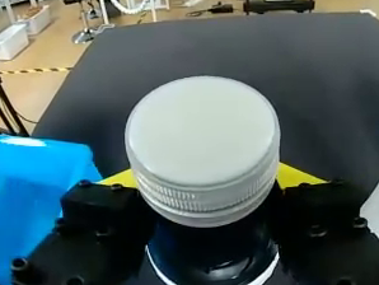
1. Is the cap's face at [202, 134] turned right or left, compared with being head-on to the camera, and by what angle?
left by 3°
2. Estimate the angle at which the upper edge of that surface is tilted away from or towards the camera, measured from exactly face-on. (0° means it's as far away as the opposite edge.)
away by 31°
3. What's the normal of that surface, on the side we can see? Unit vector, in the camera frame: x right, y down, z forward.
x=-0.09, y=-0.48, z=-0.87
